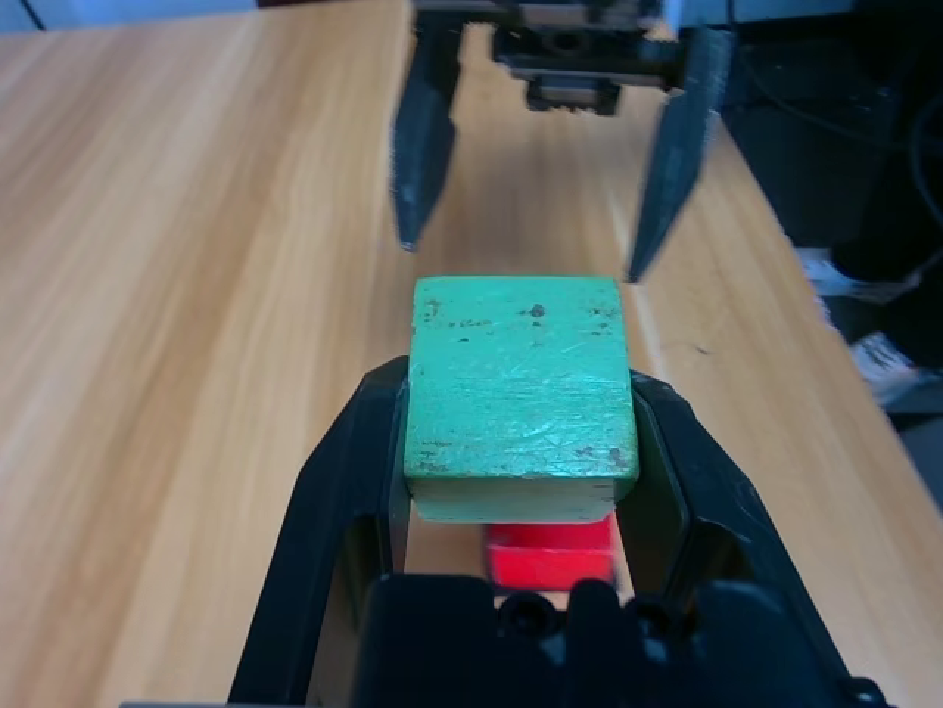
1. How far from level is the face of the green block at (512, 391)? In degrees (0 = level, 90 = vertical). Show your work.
Normal (right, down, forward): x=-0.02, y=-0.50, z=-0.86
Up: x=-0.06, y=-0.63, z=-0.77
Result: 10°
